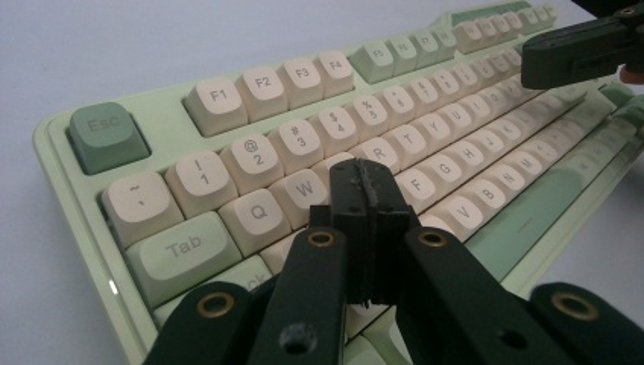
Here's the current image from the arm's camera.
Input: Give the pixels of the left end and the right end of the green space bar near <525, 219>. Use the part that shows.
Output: <480, 261> and <576, 172>
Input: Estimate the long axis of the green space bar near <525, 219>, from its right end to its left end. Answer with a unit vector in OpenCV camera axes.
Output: x=-0.78, y=0.37, z=-0.50
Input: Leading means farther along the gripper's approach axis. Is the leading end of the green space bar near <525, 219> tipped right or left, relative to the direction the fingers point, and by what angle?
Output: 53 degrees right
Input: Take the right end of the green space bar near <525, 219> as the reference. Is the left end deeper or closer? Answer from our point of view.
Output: closer
